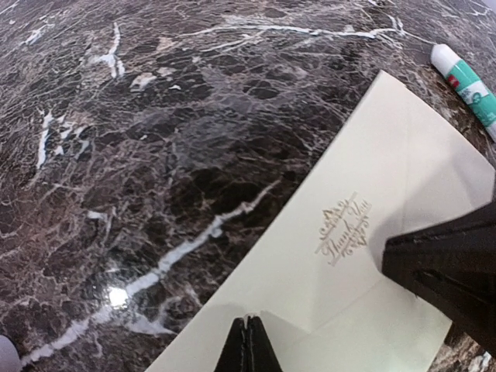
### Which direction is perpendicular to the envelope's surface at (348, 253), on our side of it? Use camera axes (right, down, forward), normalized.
x=0.04, y=-0.36, z=-0.93

